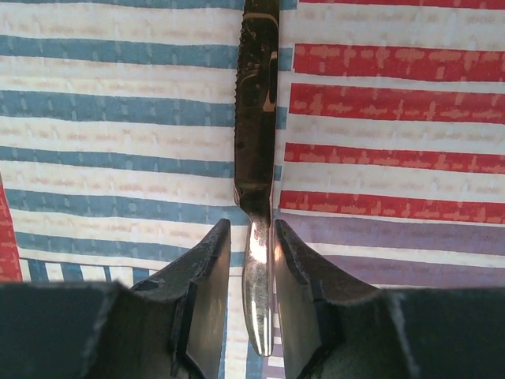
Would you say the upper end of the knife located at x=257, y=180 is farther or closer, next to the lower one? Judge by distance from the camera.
closer
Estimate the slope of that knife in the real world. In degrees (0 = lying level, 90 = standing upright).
2 deg
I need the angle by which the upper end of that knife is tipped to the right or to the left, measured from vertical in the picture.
left by 1 deg
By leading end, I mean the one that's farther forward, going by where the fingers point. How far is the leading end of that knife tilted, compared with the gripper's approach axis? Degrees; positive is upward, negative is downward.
57
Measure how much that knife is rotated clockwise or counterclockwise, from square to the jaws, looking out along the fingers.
CCW by 1 deg
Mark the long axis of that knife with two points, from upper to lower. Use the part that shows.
x=255, y=0 and x=259, y=355
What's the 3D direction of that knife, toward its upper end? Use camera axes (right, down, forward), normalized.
x=-0.02, y=-0.95, z=-0.32
